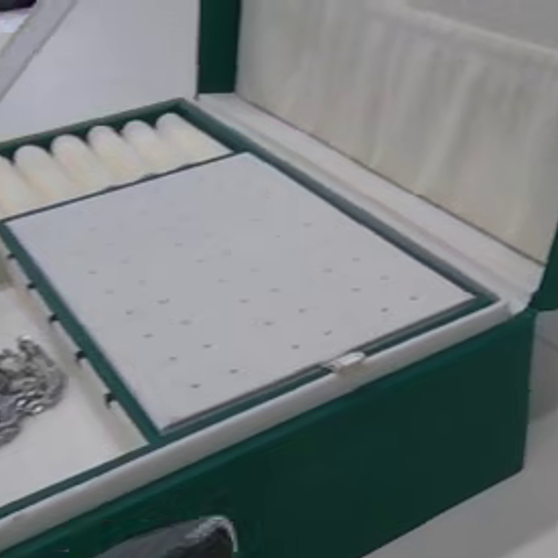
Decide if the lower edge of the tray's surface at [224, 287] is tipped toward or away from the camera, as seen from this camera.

toward the camera

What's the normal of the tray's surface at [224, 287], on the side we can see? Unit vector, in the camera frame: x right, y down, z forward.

(-0.15, -0.86, -0.49)

